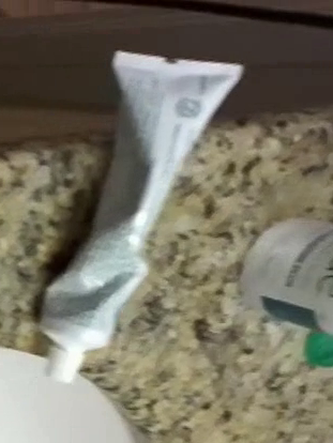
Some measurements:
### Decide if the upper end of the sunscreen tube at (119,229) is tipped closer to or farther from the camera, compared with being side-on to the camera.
closer

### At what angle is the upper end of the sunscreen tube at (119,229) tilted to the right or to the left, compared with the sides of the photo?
right by 22°

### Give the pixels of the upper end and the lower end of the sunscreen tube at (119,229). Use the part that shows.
(188,58) and (59,379)

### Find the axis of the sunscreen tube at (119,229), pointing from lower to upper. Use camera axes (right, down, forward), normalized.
(0.31, -0.94, -0.15)

